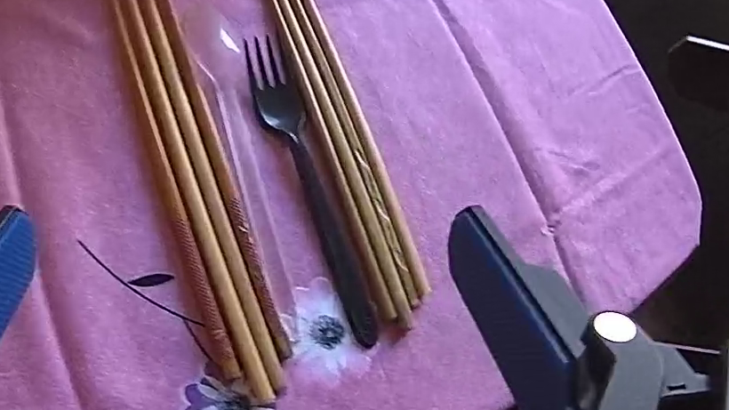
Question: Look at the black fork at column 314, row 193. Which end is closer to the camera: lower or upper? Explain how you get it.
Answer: Ends: lower column 372, row 346; upper column 255, row 39
Axis, upper to lower (right, down, forward): [0.37, 0.92, -0.10]
Result: The lower end.

